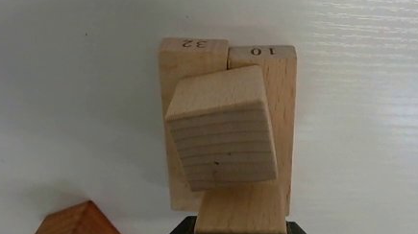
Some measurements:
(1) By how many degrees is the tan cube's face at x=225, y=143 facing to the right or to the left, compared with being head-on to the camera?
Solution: left by 4 degrees
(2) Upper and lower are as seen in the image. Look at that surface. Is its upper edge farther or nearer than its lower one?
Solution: nearer
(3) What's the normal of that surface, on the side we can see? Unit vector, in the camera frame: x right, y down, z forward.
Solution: (-0.09, 0.48, -0.87)
